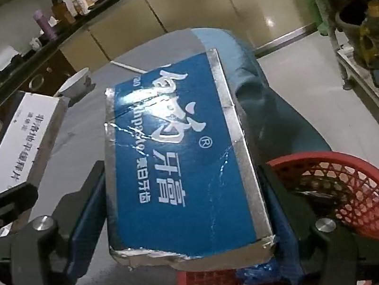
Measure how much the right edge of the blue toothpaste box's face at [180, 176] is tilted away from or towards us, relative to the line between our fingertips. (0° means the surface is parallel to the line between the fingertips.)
11 degrees towards

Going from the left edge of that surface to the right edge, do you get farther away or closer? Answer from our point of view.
Closer

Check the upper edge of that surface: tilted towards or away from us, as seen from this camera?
Away

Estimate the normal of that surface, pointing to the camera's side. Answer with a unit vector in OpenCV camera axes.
(-0.16, -0.49, -0.86)

